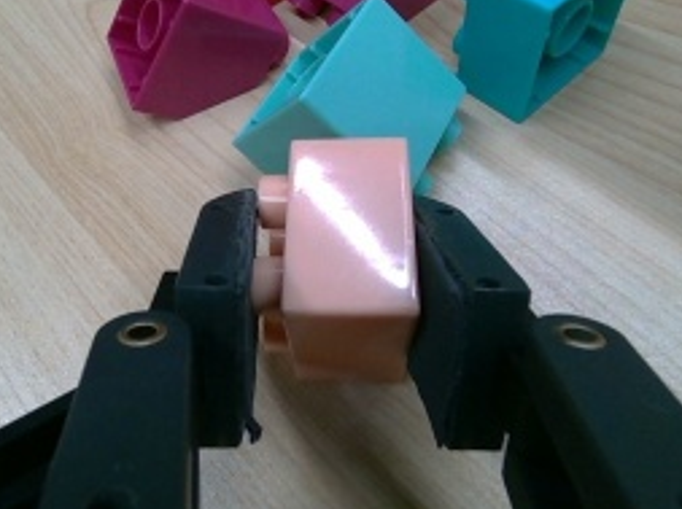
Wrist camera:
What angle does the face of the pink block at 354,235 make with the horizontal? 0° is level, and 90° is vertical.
8°
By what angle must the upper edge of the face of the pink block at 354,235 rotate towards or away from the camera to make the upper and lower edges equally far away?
turn it towards the camera by 24°
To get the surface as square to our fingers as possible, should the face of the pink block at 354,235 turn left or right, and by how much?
turn it right by 8°
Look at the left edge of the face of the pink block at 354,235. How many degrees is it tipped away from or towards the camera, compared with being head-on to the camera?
towards the camera by 1°
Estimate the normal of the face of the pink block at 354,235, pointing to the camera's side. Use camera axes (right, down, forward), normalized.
x=0.00, y=-0.37, z=-0.93
